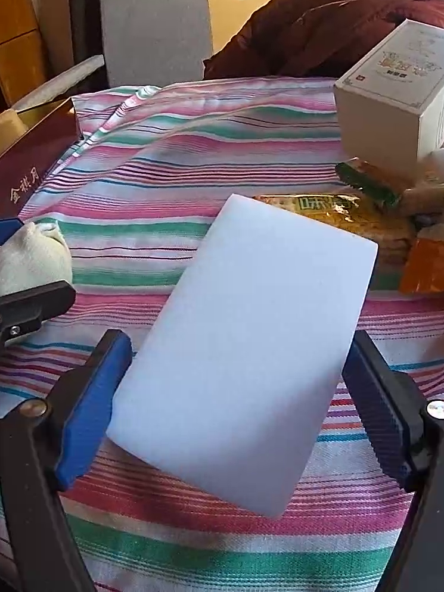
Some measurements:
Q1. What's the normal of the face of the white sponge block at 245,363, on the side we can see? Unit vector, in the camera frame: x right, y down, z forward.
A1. [-0.07, -0.40, -0.91]

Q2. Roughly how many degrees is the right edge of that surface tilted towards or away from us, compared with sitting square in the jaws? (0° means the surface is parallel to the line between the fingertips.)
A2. towards by 2°

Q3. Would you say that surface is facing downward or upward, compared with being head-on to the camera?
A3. up

